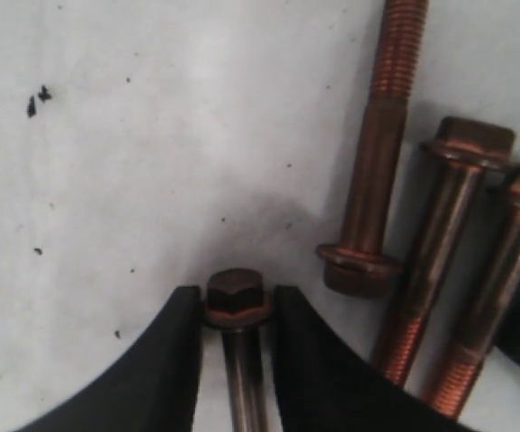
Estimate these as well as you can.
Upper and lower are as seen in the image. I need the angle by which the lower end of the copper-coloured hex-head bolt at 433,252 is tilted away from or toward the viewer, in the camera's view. 16 degrees away
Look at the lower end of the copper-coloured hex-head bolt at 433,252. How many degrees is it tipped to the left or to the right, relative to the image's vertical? 21 degrees left
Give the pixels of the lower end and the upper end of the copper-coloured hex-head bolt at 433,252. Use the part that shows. 385,378 and 483,122
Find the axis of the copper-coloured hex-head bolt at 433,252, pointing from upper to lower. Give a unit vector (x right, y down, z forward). [-0.24, 0.92, 0.30]
